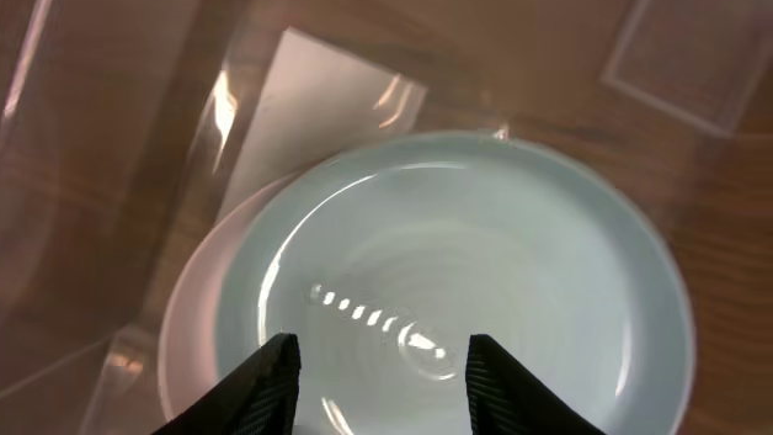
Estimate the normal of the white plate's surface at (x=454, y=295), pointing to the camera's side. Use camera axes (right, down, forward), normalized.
[0.06, 0.17, -0.98]

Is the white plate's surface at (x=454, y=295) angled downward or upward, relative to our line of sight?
down

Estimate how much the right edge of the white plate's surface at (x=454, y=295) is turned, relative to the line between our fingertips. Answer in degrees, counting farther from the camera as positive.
3

